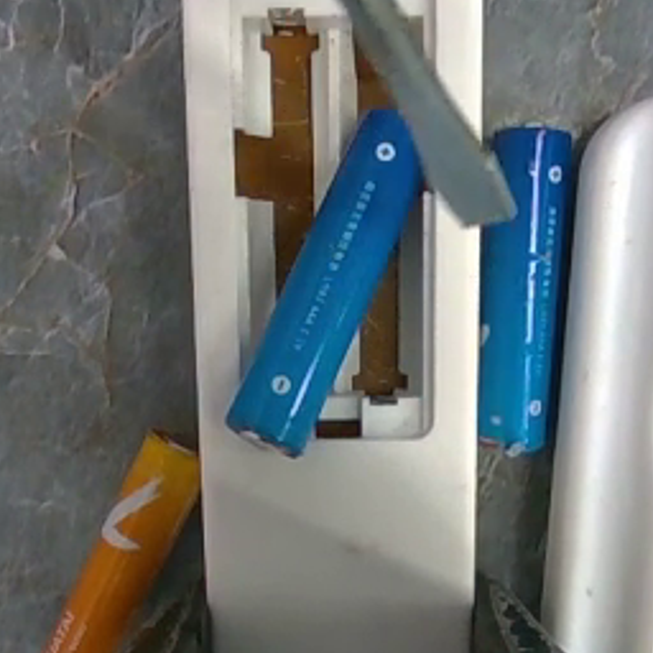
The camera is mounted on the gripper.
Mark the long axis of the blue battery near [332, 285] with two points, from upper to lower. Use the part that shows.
[408, 117] and [260, 444]

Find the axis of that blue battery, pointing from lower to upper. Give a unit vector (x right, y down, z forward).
(0.41, -0.90, 0.14)

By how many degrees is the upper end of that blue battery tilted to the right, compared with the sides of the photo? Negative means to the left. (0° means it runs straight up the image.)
24

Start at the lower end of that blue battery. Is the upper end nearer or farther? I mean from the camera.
farther

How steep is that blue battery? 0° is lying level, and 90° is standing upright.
12°

